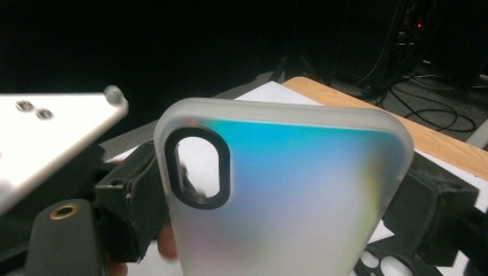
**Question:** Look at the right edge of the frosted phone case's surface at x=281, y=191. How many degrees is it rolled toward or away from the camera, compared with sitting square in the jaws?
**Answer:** toward the camera by 3°

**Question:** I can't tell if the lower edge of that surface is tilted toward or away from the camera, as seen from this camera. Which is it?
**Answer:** away from the camera

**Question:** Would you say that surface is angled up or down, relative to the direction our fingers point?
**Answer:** down

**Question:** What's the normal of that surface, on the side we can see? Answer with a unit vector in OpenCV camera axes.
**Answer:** (-0.05, 0.51, -0.86)

